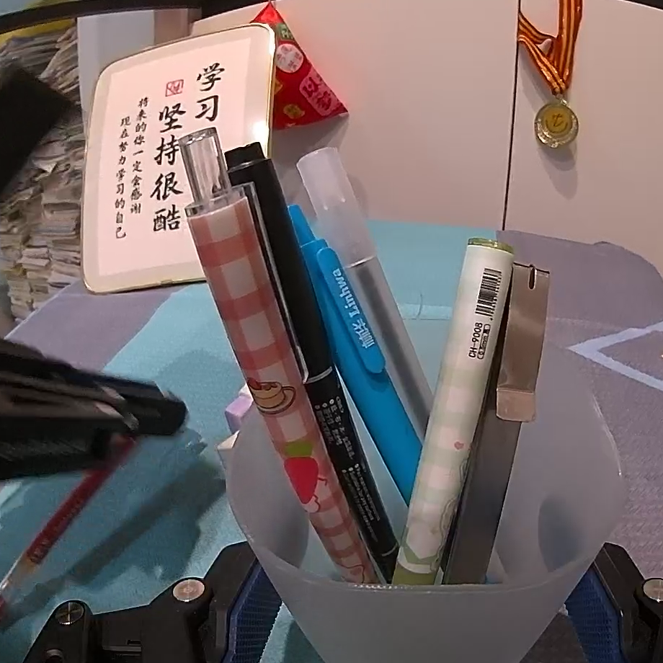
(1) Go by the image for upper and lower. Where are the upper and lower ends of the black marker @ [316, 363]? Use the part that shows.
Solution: [253, 143] and [395, 578]
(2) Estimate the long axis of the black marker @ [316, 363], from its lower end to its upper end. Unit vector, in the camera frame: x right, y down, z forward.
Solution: (-0.29, -0.94, -0.19)
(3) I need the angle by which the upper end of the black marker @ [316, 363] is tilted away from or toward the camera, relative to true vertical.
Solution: 20 degrees away from the camera.
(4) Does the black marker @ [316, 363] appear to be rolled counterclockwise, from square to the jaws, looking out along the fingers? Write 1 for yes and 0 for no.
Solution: 1
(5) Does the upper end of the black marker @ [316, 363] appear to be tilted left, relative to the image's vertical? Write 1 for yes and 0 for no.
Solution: 1
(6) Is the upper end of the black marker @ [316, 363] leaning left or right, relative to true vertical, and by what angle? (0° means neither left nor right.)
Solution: 11 degrees left.
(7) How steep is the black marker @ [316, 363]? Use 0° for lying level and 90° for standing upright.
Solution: 67 degrees.
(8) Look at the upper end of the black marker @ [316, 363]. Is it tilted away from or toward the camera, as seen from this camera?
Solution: Toward the camera.
